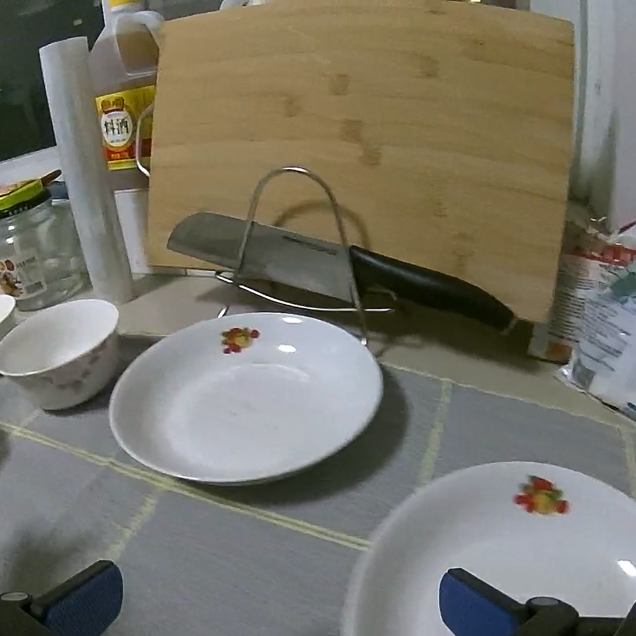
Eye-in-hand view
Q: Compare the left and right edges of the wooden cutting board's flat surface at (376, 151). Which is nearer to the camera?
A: right
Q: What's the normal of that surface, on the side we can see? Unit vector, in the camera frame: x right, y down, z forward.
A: x=-0.32, y=0.16, z=-0.93
